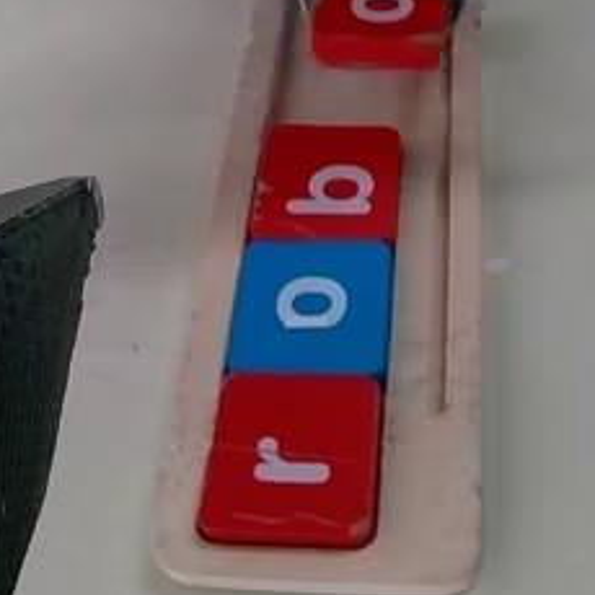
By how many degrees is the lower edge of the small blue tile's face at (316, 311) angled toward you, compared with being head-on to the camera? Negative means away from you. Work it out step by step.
Normal (right, down, forward): [-0.13, -0.52, -0.84]
Result: 31

